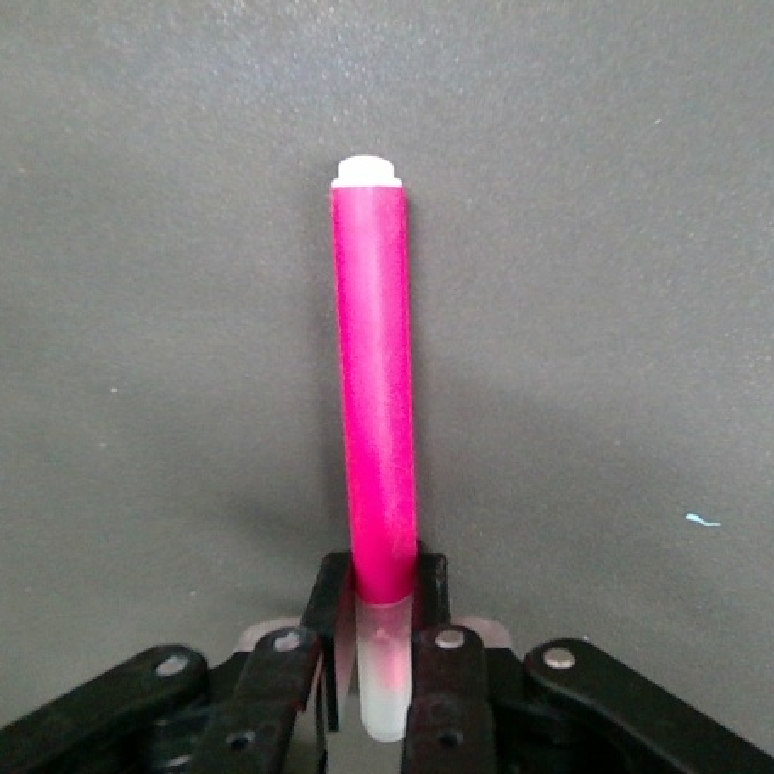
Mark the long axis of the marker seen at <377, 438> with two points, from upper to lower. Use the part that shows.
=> <365, 156> and <390, 741>
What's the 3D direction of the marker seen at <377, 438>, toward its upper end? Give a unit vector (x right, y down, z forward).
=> (-0.04, -0.97, -0.25)
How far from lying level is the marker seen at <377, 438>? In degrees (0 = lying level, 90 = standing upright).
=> 4°
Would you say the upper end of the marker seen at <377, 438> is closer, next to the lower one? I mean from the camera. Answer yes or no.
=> Yes
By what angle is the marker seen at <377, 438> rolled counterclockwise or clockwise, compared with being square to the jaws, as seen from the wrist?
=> 0°
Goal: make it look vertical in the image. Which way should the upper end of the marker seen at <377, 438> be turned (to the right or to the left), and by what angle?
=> Turn it right by 2°
